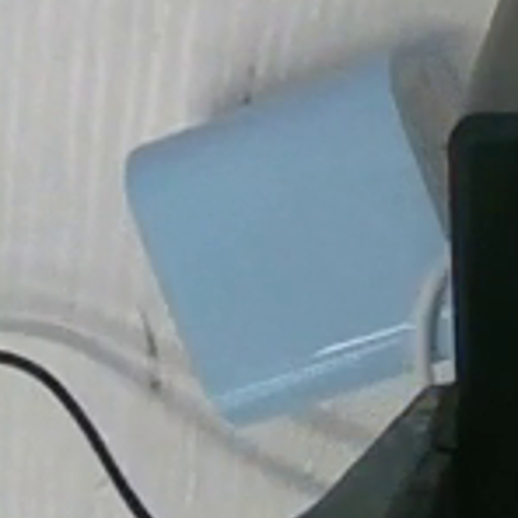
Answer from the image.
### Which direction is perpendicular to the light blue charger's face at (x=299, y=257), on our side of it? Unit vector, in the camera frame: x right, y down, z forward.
x=-0.40, y=0.21, z=-0.89

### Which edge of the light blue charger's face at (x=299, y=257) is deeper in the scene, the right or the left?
the left edge

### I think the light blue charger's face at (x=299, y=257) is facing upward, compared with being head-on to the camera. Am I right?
no

